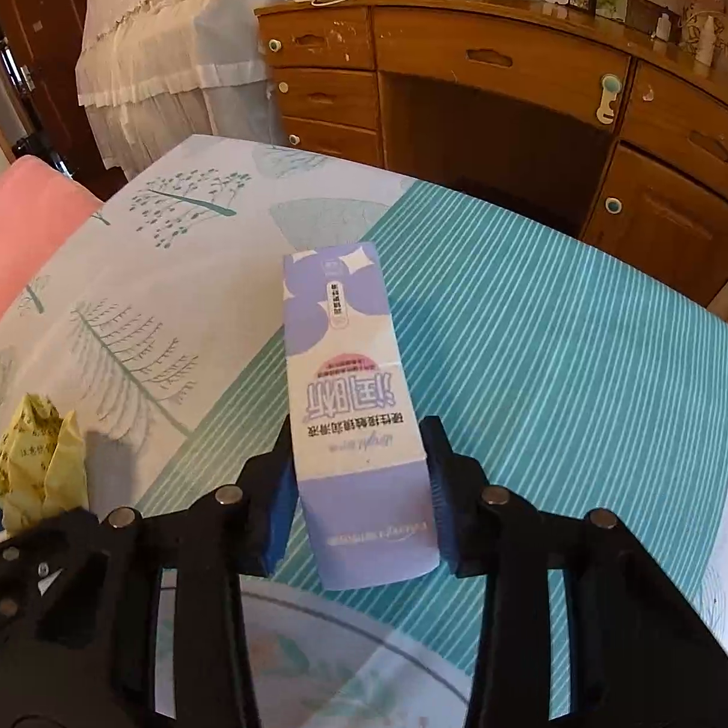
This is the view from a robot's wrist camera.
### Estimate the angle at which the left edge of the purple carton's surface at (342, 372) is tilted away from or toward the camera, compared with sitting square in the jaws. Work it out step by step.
Normal (right, down, forward): [-0.11, -0.50, -0.86]
Line between the fingertips: [1.00, 0.00, 0.00]
Result: 6° away

